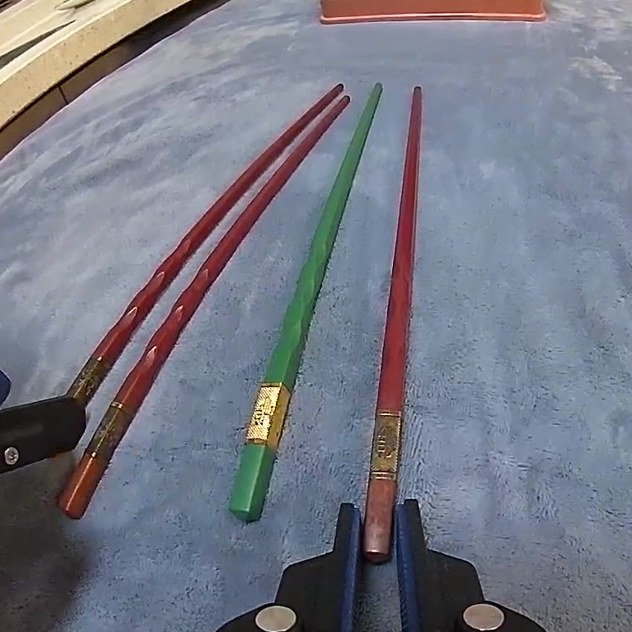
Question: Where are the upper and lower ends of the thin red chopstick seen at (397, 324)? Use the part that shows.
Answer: (418, 87) and (375, 562)

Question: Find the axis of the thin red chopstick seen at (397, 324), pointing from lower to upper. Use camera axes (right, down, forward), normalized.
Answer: (0.16, -0.76, 0.62)

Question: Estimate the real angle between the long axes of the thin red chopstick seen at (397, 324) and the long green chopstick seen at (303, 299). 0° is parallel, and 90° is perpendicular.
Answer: 3°

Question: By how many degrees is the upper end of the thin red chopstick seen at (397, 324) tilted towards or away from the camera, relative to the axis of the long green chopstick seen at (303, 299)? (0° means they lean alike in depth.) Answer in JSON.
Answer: {"direction": "none", "degrees": 0}

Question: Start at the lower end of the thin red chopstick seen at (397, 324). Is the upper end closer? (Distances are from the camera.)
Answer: nope

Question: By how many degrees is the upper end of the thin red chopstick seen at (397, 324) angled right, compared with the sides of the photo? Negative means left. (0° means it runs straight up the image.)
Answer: 5

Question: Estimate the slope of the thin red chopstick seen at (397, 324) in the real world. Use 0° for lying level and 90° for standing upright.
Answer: 1°

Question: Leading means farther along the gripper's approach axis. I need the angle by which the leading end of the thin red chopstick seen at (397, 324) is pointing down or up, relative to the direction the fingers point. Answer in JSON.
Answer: {"direction": "up", "degrees": 44}

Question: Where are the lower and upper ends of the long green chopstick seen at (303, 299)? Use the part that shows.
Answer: (241, 520) and (379, 84)

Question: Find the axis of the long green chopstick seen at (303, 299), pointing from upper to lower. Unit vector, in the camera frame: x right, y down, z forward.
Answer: (-0.21, 0.76, -0.62)

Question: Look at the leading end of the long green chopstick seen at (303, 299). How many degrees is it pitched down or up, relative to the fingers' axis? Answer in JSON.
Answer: {"direction": "up", "degrees": 44}

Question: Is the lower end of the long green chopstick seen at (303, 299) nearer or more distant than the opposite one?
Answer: nearer

